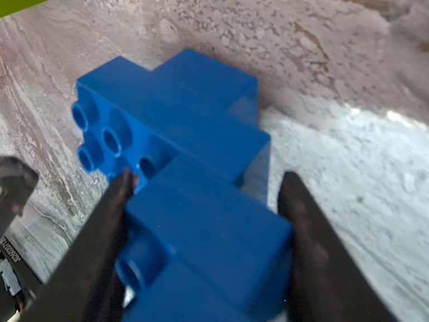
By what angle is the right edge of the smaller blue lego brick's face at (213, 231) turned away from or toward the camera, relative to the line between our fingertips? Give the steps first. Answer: Normal (right, down, forward): (-0.03, -0.73, -0.69)
Line between the fingertips: (1.00, 0.00, 0.03)
Result: 3 deg toward
